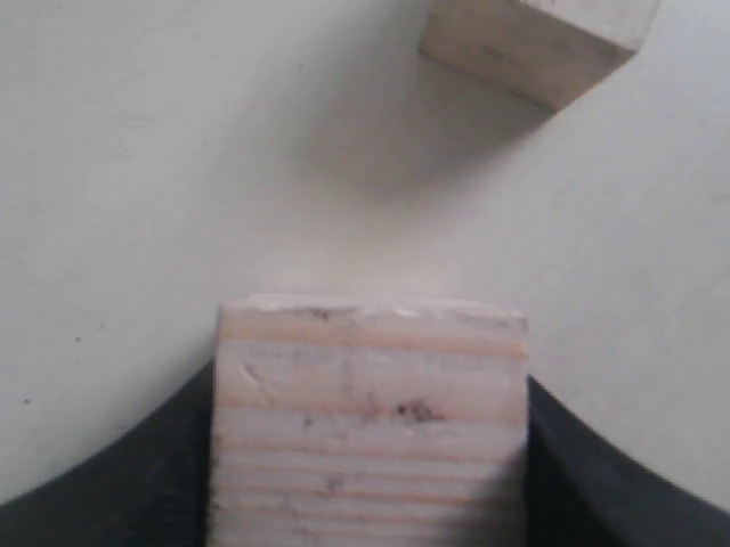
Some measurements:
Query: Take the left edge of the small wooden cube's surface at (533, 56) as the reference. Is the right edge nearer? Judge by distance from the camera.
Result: Yes
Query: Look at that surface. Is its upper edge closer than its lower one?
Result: Yes
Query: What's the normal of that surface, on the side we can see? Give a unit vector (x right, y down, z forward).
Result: (-0.40, 0.91, -0.06)
